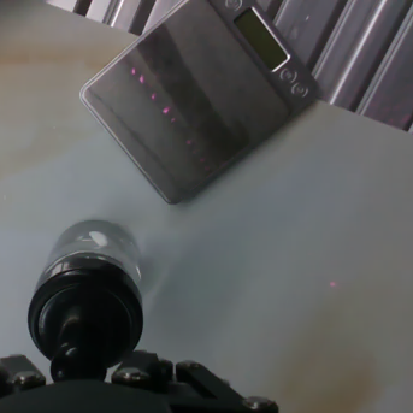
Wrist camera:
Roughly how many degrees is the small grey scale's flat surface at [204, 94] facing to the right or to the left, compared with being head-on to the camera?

to the right by 9 degrees

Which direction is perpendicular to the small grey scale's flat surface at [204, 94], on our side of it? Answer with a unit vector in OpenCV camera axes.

x=0.16, y=0.19, z=-0.97

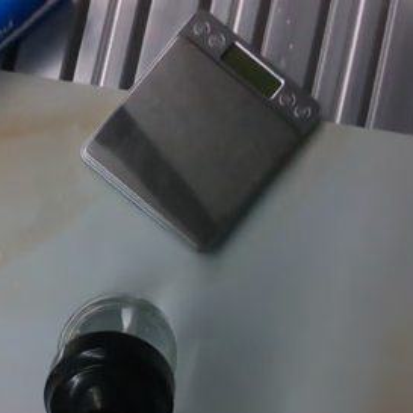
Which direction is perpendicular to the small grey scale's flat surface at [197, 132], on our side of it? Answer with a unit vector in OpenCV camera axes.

x=0.15, y=-0.15, z=-0.98

